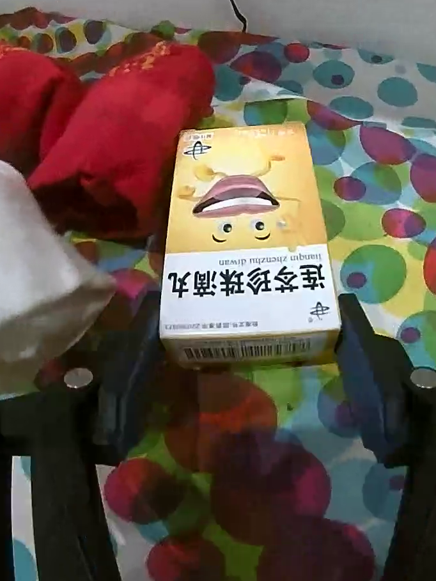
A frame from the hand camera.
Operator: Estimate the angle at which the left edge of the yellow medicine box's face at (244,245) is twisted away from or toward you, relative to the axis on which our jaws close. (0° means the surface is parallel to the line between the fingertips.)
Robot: Away by 3 degrees.
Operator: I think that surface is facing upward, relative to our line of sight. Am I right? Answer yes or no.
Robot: Yes.
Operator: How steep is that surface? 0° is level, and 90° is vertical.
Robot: 2 degrees.
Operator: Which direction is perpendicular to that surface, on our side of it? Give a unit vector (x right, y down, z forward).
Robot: x=-0.11, y=-0.45, z=-0.89
